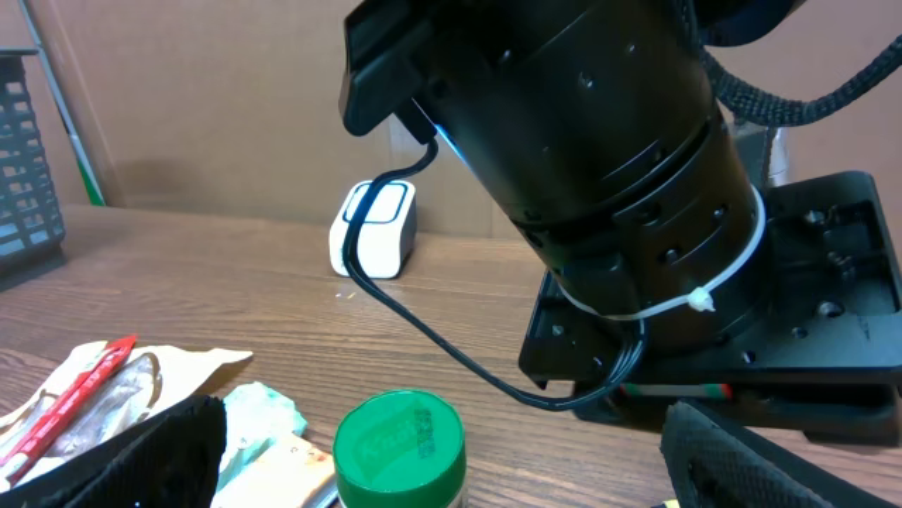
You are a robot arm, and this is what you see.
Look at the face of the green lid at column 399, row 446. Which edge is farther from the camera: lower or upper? the upper edge
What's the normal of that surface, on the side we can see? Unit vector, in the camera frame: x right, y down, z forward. (-0.03, -0.88, -0.47)
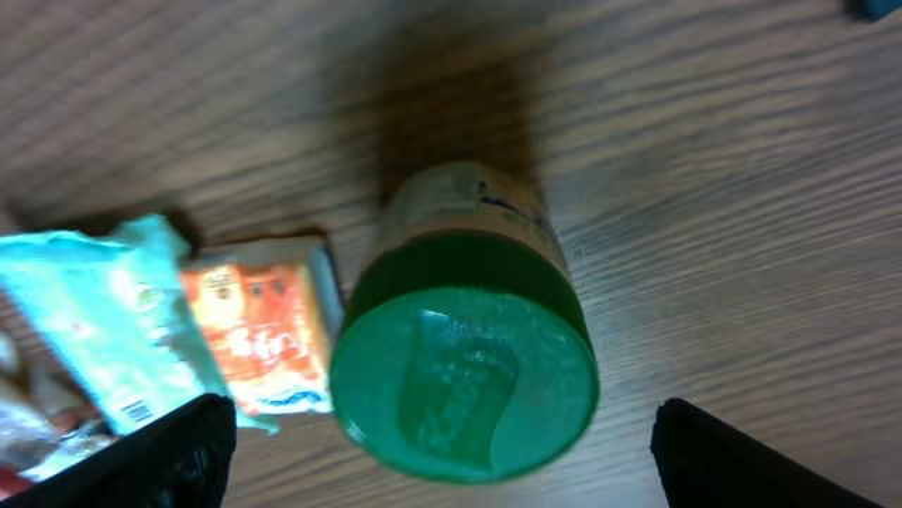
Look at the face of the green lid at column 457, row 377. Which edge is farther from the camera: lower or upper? the lower edge
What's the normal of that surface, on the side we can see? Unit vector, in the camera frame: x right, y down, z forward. (0.00, 0.50, -0.86)
